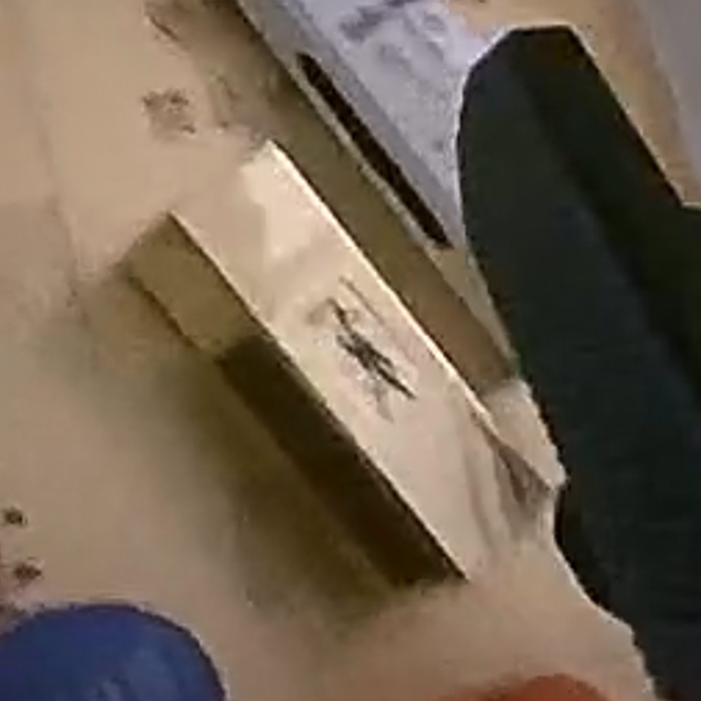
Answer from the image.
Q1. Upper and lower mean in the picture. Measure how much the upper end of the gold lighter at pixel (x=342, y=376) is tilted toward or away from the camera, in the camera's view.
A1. 4 degrees toward.

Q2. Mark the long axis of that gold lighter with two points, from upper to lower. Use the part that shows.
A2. (x=186, y=190) and (x=500, y=558)

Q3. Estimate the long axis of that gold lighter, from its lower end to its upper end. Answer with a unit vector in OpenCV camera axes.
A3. (-0.64, -0.77, -0.06)

